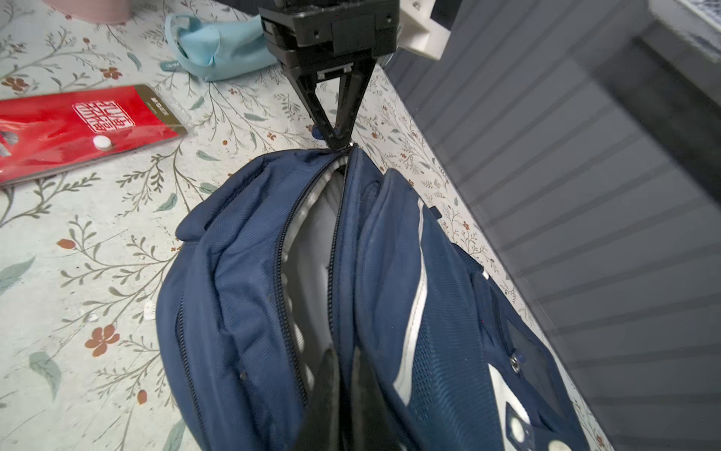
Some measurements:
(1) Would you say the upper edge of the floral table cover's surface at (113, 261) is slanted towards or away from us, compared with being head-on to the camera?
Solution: Away
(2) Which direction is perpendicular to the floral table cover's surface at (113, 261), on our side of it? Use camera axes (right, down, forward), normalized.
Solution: [0.52, -0.50, -0.69]
